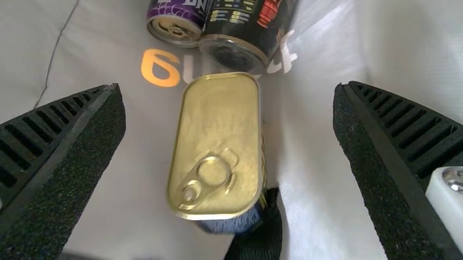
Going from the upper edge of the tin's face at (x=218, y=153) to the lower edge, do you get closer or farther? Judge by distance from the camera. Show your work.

Normal (right, down, forward): x=-0.16, y=-0.27, z=-0.95
Result: closer

